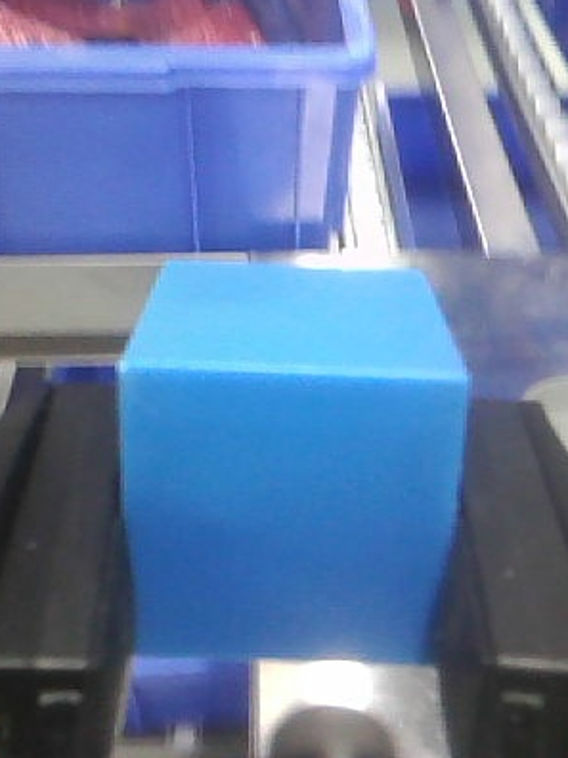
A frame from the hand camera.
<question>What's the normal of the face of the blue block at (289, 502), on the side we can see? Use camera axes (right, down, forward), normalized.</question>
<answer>x=-0.02, y=0.61, z=-0.79</answer>
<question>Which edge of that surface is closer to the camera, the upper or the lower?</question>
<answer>upper</answer>
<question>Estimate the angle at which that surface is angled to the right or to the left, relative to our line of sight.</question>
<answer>left by 1 degree</answer>
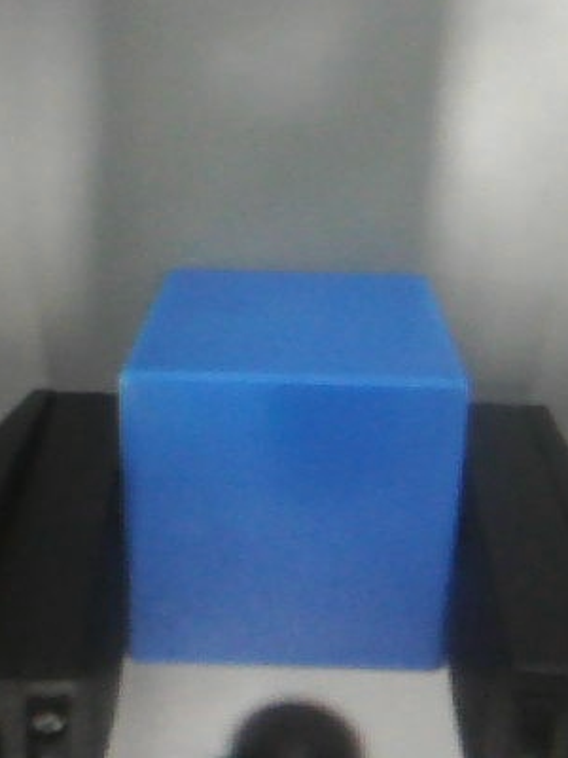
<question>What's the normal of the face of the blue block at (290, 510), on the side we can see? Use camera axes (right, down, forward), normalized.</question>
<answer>x=0.00, y=0.36, z=-0.93</answer>
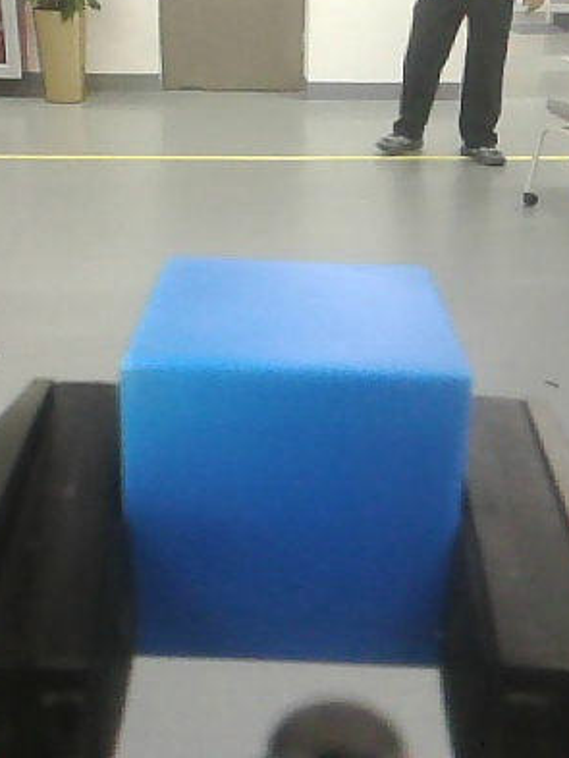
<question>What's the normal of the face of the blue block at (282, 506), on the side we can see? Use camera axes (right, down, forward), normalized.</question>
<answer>x=-0.04, y=0.50, z=-0.86</answer>
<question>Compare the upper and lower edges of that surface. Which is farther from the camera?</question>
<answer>lower</answer>
